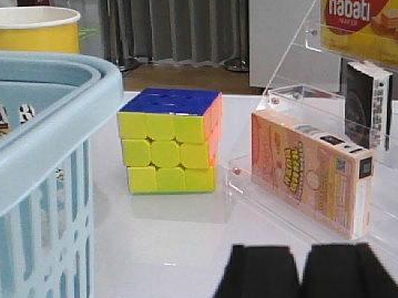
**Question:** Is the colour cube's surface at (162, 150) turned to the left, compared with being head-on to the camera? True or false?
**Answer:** True

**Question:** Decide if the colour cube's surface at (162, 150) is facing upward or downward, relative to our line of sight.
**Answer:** Down

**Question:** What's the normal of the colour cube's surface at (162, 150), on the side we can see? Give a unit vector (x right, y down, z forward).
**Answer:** [-0.16, 0.38, -0.91]

